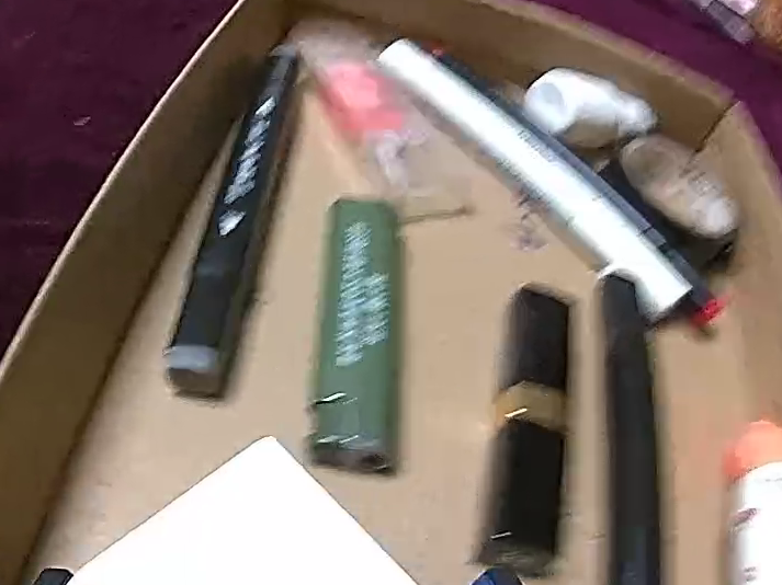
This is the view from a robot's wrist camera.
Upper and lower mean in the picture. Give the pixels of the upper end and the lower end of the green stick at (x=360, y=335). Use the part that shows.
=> (x=369, y=200) and (x=347, y=470)
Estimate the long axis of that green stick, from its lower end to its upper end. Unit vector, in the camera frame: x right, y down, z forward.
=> [0.04, -0.77, 0.64]
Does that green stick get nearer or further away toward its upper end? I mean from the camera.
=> further away
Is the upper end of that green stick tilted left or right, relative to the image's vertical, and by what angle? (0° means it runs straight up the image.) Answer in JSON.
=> {"direction": "right", "degrees": 5}
